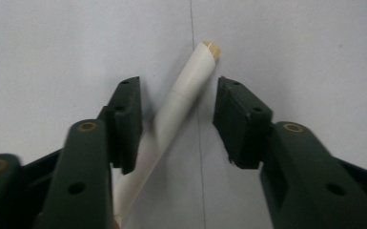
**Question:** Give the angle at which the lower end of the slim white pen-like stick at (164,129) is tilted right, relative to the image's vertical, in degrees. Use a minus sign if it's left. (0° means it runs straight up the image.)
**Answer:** -30

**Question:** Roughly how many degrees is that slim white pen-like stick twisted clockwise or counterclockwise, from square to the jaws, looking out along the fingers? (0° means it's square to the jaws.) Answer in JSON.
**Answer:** {"direction": "clockwise", "degrees": 30}

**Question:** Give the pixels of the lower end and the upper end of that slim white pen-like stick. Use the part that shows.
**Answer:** (111,220) and (213,43)

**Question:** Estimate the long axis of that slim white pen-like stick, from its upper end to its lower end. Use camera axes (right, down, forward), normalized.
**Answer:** (-0.50, 0.86, 0.04)

